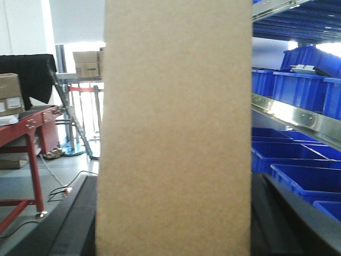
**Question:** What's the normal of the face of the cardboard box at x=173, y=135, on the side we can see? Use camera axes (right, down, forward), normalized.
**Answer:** [0.03, 0.00, -1.00]

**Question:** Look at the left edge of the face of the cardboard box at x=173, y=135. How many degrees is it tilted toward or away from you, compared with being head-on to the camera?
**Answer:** 3° toward me

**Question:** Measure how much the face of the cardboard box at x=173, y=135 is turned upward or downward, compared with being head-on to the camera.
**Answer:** 2° downward

